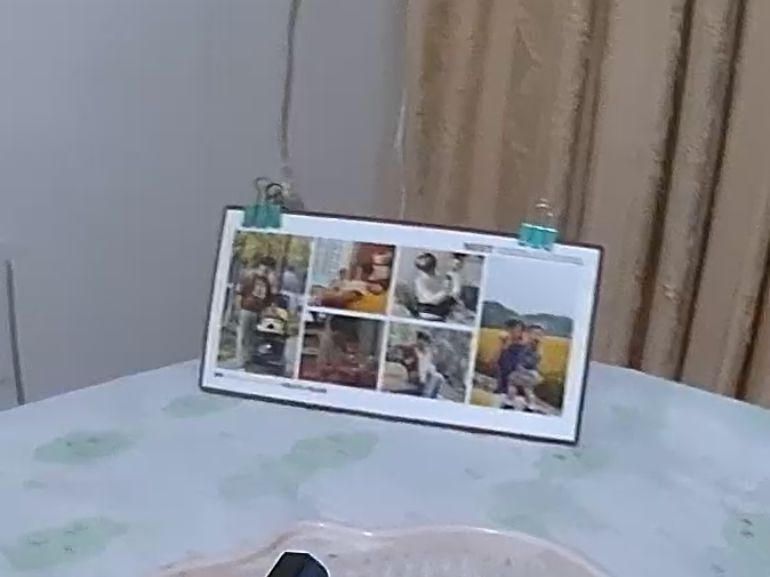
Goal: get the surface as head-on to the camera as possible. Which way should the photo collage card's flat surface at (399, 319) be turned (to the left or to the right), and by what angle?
Turn it 11 deg to the right.

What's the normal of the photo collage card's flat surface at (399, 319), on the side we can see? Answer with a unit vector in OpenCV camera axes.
x=-0.22, y=-0.12, z=-0.97

